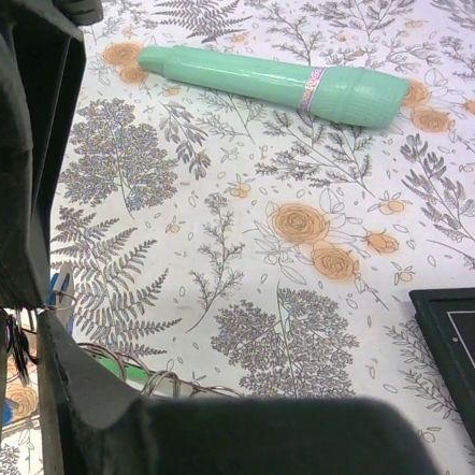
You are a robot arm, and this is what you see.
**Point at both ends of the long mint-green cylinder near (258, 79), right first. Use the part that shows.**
(398, 108) and (139, 54)

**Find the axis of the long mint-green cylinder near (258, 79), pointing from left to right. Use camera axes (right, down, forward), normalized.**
(0.89, 0.40, -0.20)

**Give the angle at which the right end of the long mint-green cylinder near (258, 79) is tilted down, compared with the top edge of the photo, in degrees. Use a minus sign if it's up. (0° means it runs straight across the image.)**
12

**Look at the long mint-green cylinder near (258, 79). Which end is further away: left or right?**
left

